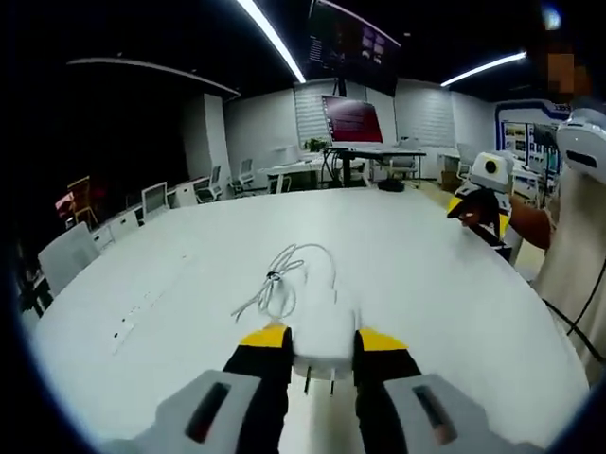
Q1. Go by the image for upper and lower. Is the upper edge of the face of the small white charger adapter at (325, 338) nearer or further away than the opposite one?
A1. further away

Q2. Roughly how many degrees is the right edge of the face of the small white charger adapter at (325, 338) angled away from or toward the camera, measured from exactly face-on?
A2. 3° toward

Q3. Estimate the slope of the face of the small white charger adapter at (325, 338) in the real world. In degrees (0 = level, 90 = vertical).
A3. 8°

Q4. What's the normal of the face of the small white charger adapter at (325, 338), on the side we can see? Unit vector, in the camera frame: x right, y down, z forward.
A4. [-0.12, -0.85, -0.51]

